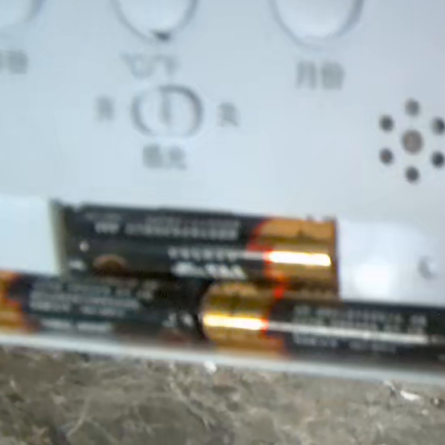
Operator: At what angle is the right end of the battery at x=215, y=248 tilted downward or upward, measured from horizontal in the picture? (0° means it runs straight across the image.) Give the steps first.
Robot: Ends: right x=340, y=261; left x=58, y=232
Result: 6 degrees downward.
